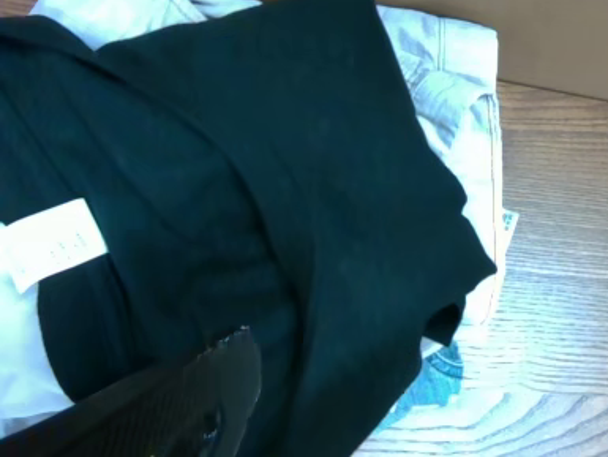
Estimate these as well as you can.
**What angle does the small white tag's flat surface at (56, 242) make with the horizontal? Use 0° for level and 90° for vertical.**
11 deg

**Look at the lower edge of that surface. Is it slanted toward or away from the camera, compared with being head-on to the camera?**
Toward

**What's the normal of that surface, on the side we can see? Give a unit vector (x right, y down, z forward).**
[0.09, -0.18, -0.98]

